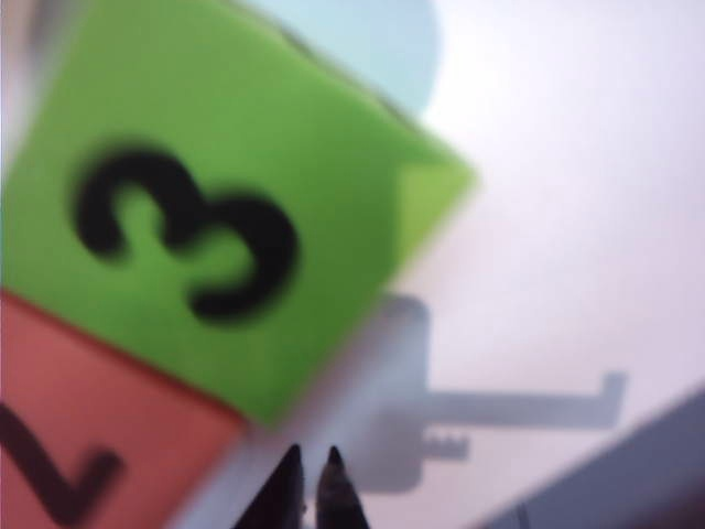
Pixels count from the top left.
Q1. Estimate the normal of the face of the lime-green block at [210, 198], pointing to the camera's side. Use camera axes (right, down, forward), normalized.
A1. (-0.06, 0.35, -0.94)

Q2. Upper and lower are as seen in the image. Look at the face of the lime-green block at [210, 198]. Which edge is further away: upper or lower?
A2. Lower

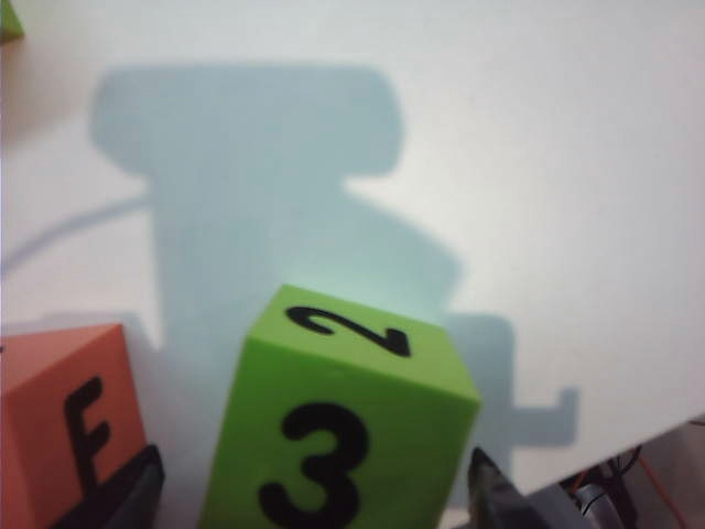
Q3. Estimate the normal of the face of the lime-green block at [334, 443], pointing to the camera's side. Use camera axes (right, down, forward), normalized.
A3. (-0.01, 0.16, -0.99)

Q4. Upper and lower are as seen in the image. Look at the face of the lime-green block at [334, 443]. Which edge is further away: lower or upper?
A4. Lower

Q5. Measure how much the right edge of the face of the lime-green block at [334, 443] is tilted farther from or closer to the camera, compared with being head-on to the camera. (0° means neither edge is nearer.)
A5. Closer by 3 degrees

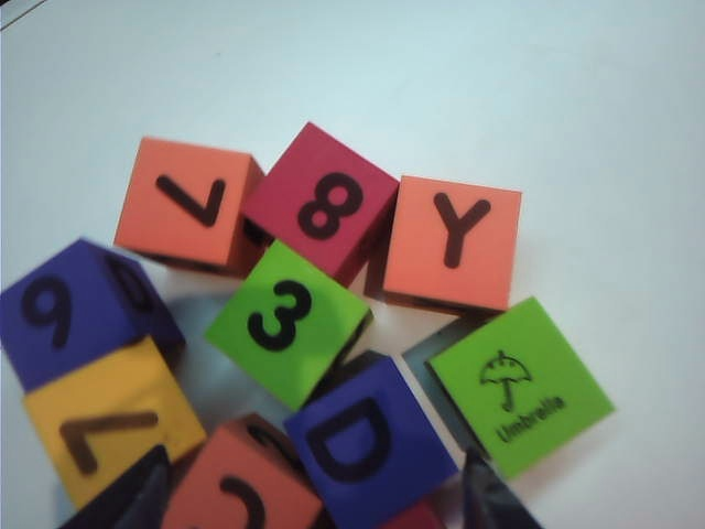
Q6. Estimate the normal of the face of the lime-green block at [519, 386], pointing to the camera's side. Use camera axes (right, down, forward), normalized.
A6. (-0.07, -0.20, -0.98)

